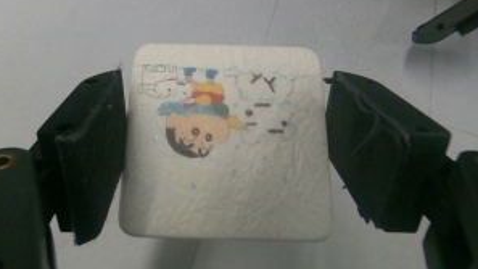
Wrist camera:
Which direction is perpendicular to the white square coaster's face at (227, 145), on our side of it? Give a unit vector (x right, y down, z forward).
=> x=0.12, y=-0.27, z=-0.95
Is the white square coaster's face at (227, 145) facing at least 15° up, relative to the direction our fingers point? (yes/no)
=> yes
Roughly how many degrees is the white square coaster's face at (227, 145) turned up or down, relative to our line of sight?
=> up by 14°
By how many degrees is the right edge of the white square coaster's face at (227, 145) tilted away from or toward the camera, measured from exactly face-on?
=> away by 5°
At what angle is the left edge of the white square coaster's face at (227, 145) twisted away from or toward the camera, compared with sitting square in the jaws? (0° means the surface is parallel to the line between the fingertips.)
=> toward by 1°
